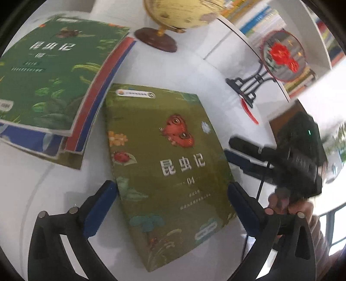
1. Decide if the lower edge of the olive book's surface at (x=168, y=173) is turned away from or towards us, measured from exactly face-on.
Towards.
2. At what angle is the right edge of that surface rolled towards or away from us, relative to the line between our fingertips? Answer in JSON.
{"direction": "away", "degrees": 28}
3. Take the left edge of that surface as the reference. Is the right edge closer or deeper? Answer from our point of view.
Deeper.
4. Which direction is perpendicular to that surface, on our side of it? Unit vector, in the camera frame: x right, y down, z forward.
[0.50, -0.42, -0.76]
